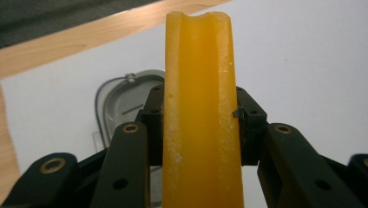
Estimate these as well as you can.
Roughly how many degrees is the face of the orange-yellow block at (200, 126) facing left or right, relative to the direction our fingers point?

right by 1°

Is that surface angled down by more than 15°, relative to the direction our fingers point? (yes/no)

no

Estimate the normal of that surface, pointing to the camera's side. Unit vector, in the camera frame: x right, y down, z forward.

[0.01, -0.24, -0.97]

